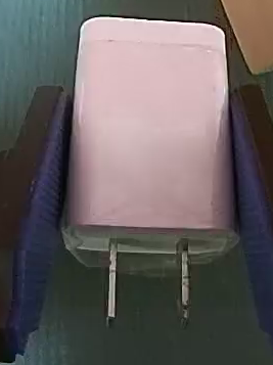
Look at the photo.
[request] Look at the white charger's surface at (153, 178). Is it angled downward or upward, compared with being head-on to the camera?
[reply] up
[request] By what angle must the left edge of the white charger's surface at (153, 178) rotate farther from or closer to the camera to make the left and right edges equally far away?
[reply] turn it 4 deg farther from the camera
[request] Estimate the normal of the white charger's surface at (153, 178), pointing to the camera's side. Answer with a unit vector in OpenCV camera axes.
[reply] (0.05, -0.17, -0.98)
